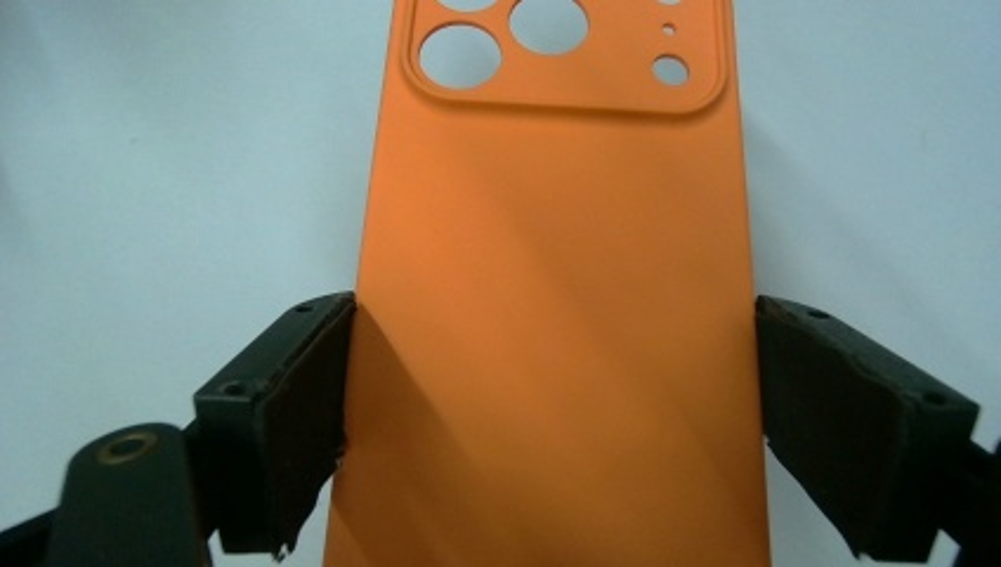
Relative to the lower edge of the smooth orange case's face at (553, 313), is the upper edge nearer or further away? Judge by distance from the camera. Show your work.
Normal (right, down, forward): x=0.00, y=-0.21, z=-0.98
Result: Further away

